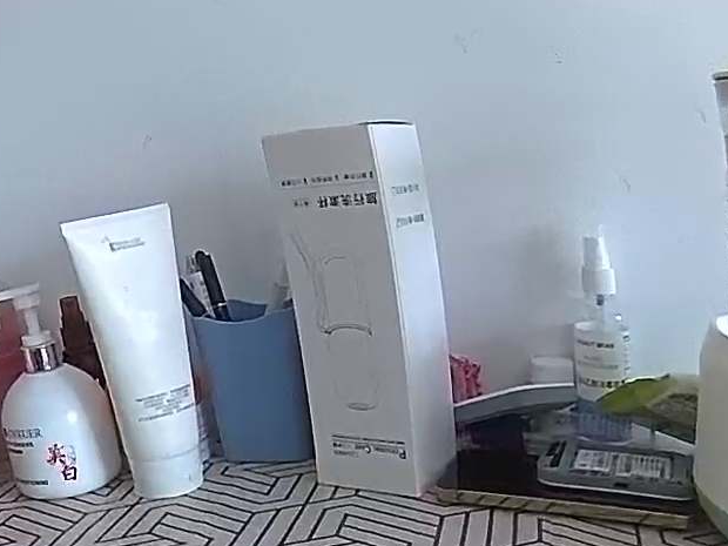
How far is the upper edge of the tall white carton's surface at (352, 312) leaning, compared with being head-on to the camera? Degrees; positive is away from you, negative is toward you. -14
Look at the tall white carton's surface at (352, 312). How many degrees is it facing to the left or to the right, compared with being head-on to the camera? 27 degrees to the left.
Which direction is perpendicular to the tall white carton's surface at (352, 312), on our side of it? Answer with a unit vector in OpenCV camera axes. [-0.44, 0.17, -0.88]
